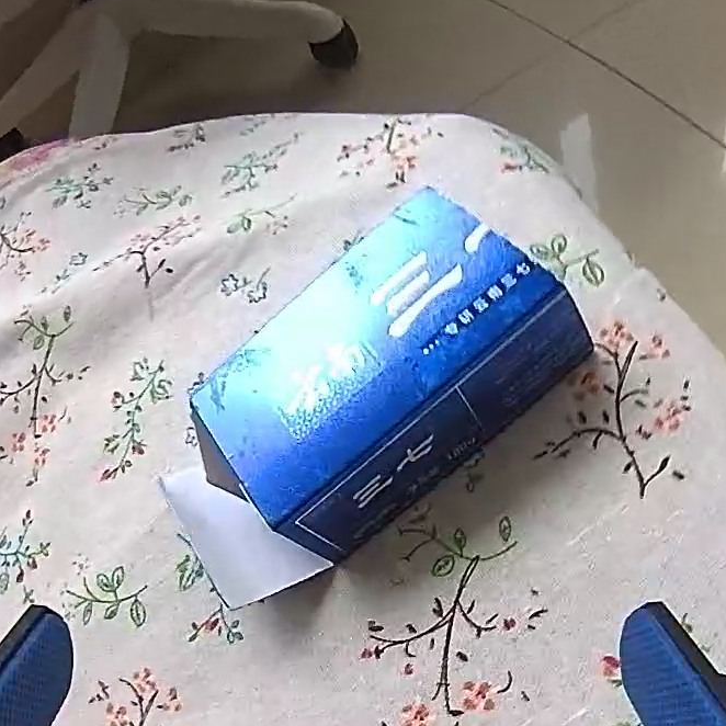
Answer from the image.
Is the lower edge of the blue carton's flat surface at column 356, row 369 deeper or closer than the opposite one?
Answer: closer
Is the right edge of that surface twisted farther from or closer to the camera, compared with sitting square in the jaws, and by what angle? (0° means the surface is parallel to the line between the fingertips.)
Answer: closer to the camera by 19 degrees
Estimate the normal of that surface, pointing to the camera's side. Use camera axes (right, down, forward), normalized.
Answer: [-0.31, -0.38, -0.87]
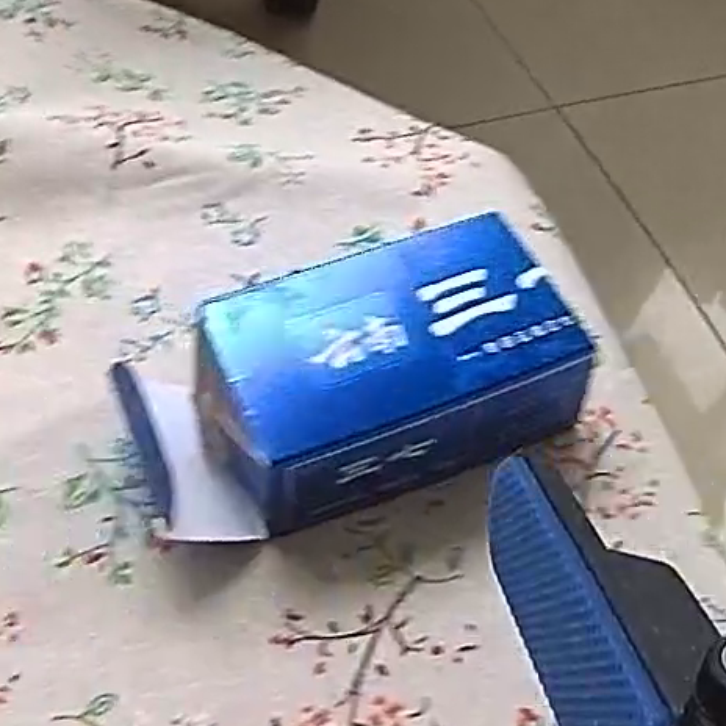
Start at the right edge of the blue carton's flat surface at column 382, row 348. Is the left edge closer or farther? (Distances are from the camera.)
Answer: closer
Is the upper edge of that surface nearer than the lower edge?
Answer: no
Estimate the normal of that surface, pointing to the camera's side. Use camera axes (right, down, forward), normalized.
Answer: [0.15, -0.51, -0.85]
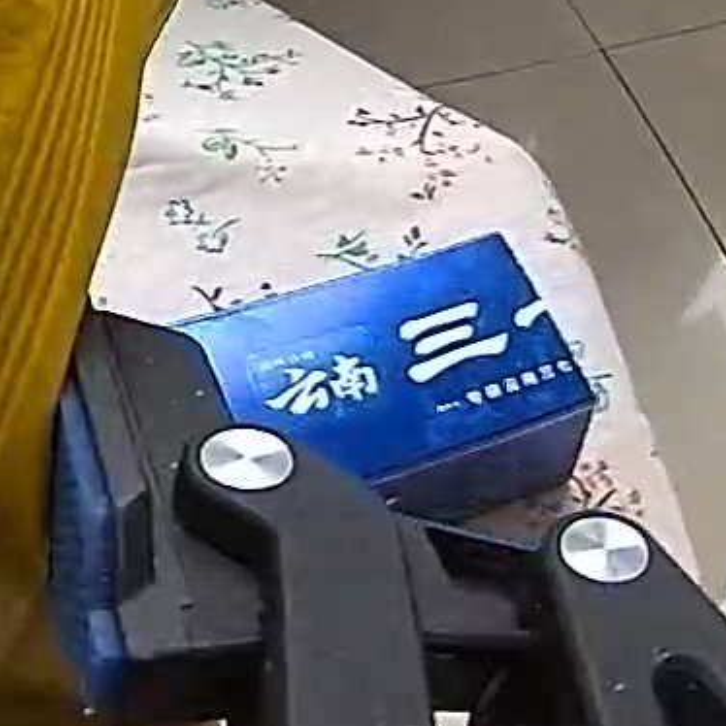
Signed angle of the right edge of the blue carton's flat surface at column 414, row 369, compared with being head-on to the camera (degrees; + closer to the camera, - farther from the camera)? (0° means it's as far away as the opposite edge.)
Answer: -15
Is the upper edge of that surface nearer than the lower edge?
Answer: no
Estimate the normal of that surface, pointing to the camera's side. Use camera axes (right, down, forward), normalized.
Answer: [0.19, -0.47, -0.86]
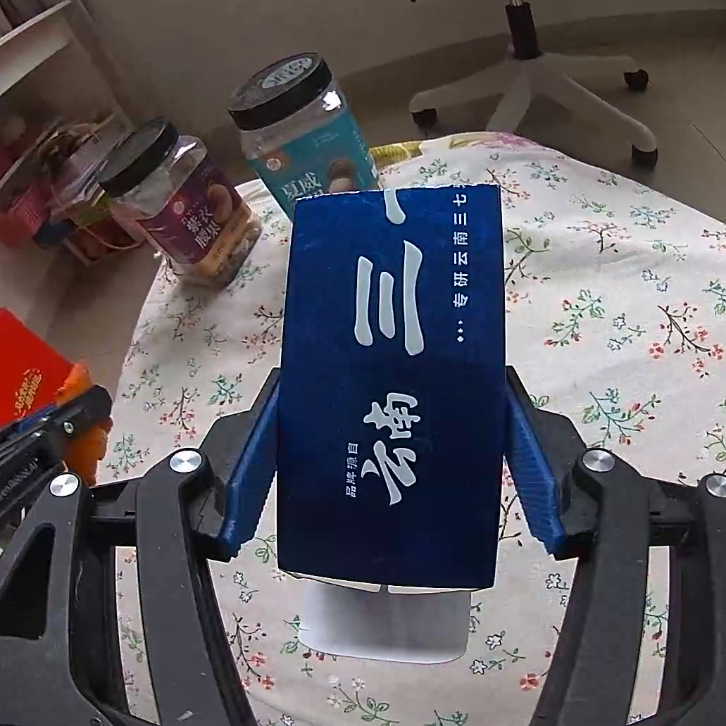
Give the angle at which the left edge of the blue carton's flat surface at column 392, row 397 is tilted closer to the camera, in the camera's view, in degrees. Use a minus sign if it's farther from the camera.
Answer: -7
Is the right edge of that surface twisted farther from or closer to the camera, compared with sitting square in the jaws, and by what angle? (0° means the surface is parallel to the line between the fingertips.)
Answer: closer to the camera by 7 degrees
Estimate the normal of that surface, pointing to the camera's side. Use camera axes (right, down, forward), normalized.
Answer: [-0.19, -0.06, -0.98]
